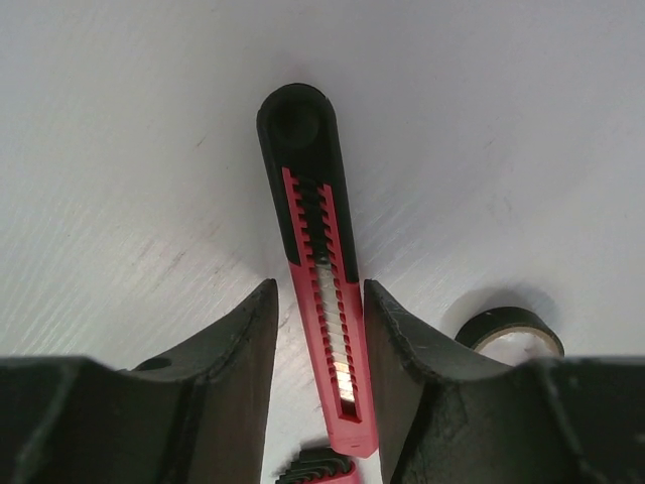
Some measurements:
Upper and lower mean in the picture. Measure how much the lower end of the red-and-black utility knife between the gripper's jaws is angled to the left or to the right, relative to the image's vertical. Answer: 10° to the right
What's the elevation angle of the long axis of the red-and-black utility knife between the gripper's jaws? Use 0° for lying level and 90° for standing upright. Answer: 2°
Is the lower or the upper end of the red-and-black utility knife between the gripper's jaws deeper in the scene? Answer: the lower end
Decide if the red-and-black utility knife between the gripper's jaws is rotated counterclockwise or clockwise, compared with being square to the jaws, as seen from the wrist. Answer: counterclockwise
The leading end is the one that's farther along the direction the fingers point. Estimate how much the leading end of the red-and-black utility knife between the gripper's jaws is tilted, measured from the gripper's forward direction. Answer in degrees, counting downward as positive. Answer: -63
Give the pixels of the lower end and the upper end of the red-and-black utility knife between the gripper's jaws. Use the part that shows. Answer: (356, 458) and (292, 84)
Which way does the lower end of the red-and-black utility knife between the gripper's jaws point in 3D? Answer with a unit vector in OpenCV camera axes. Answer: x=0.15, y=0.91, z=0.39
